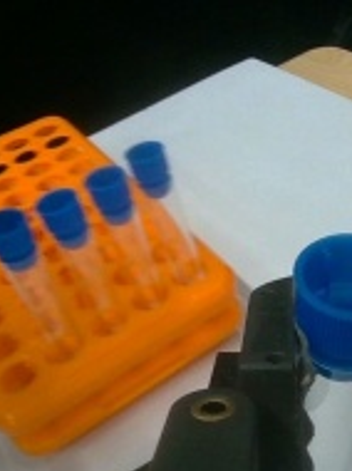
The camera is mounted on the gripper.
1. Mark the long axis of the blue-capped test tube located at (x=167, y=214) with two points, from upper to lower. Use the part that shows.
(x=142, y=143) and (x=191, y=282)
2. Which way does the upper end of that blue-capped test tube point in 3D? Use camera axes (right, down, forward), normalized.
[-0.25, -0.72, -0.65]
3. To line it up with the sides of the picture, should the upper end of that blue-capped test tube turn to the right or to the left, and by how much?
turn it to the right by 20°
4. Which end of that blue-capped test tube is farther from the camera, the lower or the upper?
the lower end
